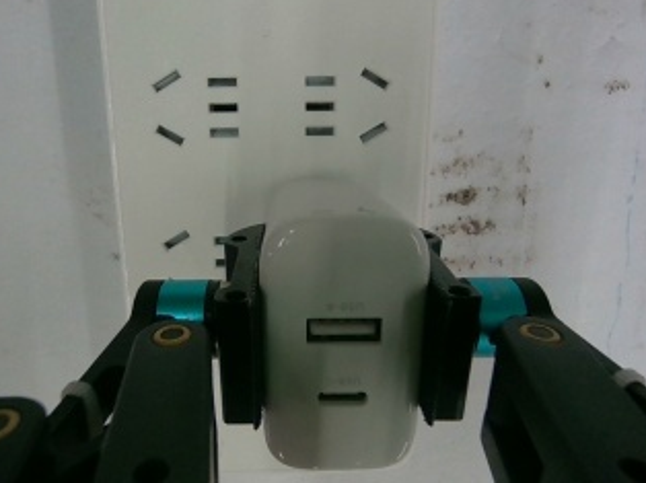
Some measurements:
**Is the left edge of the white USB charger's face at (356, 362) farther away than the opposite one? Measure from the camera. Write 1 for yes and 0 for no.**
0

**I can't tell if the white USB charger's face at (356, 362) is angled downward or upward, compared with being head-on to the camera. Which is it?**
downward

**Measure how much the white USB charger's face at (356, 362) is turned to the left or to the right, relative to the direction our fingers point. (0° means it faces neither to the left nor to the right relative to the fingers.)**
to the right by 1°

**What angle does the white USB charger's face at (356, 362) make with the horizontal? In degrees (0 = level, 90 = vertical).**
1°

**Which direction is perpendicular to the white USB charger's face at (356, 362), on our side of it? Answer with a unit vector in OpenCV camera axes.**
(0.10, 0.25, -0.96)

